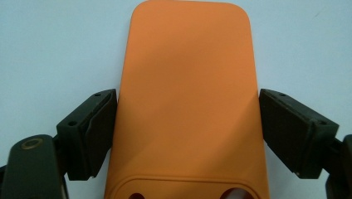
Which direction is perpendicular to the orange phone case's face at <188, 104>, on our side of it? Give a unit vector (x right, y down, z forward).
x=0.01, y=-0.33, z=-0.94

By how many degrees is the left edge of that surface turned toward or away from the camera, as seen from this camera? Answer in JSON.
{"direction": "toward", "degrees": 4}

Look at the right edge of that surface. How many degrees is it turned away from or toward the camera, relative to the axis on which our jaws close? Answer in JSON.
{"direction": "none", "degrees": 0}

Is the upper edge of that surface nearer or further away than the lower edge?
further away

